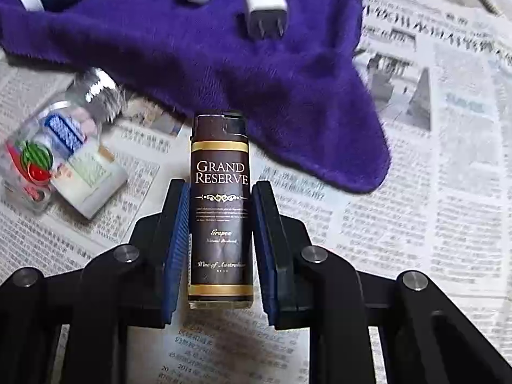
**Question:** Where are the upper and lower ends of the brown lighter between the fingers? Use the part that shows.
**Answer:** 217,111 and 221,307

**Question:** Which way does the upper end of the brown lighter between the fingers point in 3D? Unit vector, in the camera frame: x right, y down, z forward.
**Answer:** x=-0.07, y=-0.95, z=0.30

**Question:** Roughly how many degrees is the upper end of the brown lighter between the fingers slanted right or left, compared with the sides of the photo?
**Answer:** 1 deg left

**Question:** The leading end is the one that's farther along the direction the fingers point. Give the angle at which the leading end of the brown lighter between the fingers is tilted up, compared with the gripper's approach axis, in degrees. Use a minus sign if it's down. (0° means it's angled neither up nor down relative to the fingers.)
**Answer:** 43

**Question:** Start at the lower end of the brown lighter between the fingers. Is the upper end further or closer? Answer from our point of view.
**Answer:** Further

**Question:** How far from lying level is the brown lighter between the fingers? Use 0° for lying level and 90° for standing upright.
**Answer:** 4 deg

